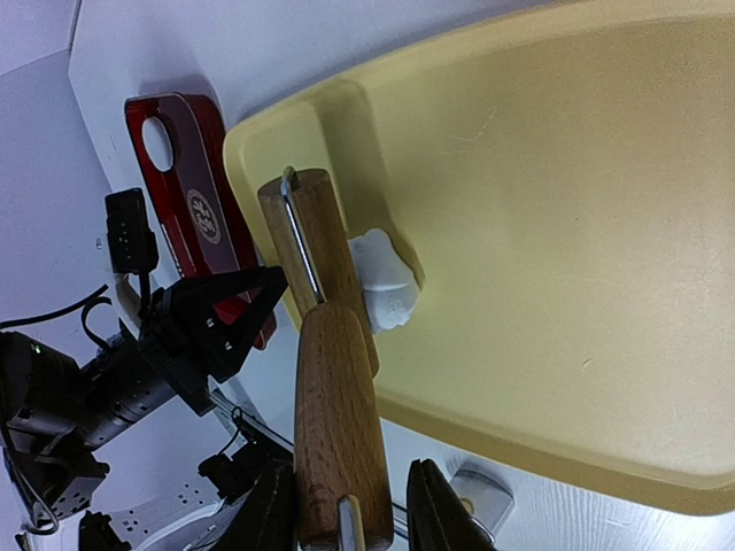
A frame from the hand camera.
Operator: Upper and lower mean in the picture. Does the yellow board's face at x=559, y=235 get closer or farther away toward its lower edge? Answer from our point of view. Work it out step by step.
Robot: Normal (right, down, forward): x=-0.63, y=0.50, z=-0.59
Result: Farther away.
